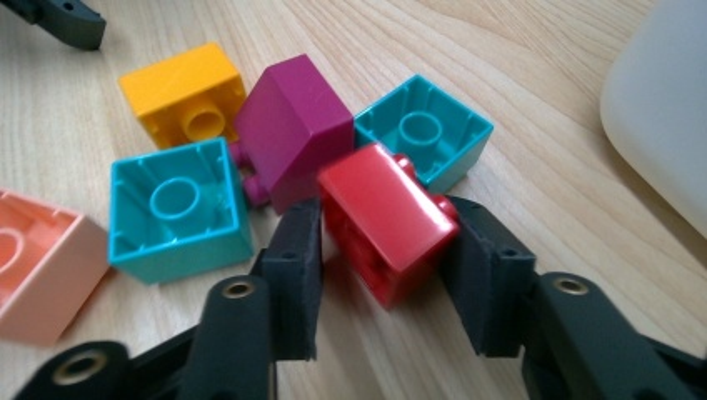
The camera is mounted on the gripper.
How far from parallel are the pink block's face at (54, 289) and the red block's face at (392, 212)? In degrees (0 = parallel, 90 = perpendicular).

87 degrees.

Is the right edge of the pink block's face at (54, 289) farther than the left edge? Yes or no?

Yes.

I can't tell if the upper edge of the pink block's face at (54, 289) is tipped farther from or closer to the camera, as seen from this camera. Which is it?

Closer.

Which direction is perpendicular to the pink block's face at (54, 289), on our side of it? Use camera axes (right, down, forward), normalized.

(0.91, 0.36, -0.22)

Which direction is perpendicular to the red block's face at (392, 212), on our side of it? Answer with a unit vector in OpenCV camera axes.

(0.03, -0.47, -0.88)

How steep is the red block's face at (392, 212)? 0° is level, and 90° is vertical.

3 degrees.

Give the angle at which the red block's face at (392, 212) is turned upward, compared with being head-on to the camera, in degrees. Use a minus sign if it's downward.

27

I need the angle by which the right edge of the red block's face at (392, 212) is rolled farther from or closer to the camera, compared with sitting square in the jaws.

1 degree farther.

